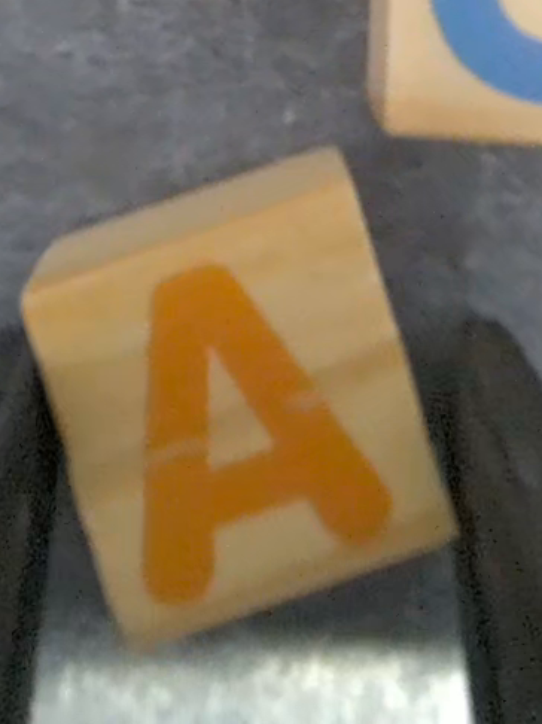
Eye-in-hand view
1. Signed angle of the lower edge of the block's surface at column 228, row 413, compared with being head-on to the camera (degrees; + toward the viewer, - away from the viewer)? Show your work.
Normal (right, down, forward): [0.04, 0.41, -0.91]
Result: -27
